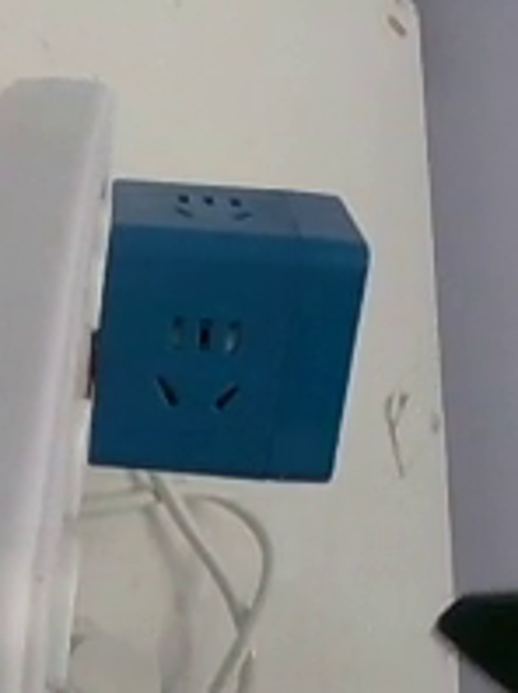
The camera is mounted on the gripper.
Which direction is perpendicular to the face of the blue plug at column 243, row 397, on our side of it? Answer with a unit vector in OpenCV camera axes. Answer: (0.09, 0.25, -0.96)
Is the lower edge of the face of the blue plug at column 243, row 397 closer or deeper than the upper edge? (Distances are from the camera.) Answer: Deeper.
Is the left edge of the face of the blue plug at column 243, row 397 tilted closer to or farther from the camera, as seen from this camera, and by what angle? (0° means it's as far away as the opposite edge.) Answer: Closer by 5 deg.
